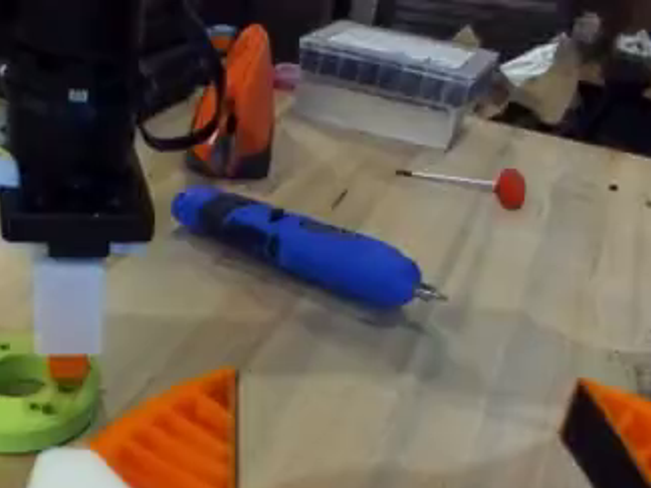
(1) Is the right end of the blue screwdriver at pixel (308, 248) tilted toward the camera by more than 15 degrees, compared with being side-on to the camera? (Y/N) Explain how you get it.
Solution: Ends: right (444, 300); left (175, 197)
Axis, left to right (right, down, forward): (0.87, 0.33, -0.38)
Result: Y
